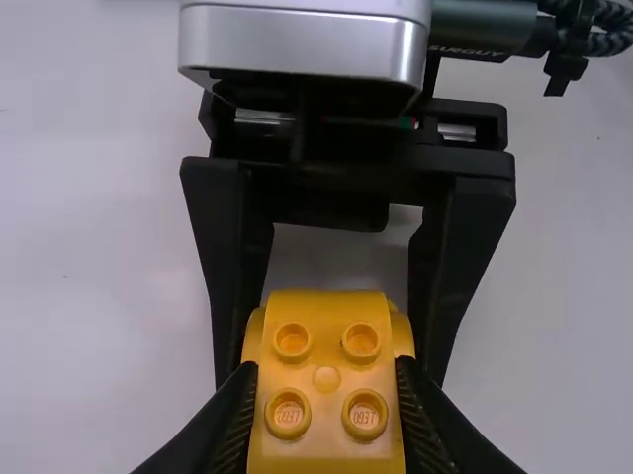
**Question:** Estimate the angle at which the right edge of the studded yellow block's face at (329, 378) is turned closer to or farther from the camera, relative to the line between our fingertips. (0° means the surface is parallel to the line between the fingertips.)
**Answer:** Farther from the camera by 1°.

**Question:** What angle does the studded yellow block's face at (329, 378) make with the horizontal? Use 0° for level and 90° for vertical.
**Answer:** 0°.

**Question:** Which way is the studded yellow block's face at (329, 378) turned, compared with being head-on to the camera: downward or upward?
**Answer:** Upward.

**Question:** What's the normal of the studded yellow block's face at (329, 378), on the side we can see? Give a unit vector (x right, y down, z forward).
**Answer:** x=-0.01, y=-0.61, z=-0.79

